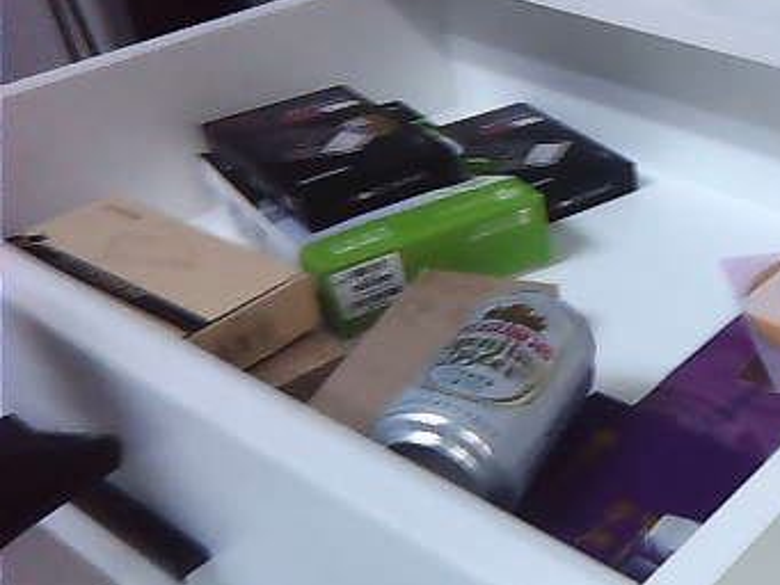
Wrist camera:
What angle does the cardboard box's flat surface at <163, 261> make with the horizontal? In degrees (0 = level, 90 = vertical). 0 deg
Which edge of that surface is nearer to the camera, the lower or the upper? lower
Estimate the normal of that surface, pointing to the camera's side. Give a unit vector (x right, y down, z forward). [-0.17, -0.85, -0.50]
